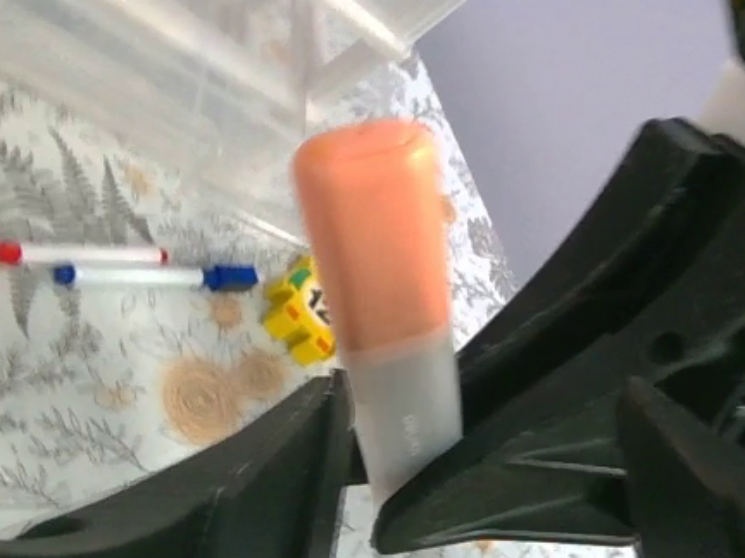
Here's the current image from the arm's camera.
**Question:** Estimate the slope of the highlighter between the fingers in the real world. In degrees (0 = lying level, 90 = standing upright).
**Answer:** 36°

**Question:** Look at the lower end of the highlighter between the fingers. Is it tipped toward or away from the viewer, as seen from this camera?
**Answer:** Away from the viewer

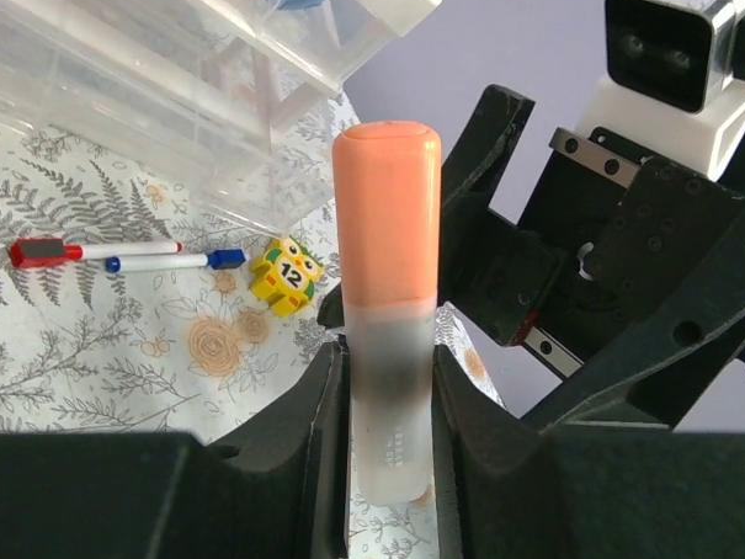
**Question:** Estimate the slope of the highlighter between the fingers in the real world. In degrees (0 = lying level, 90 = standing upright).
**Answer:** 38°

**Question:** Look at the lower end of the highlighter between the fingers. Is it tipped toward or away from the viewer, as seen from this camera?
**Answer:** Away from the viewer

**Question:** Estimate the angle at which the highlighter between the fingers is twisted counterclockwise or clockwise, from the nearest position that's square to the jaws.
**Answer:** 0°

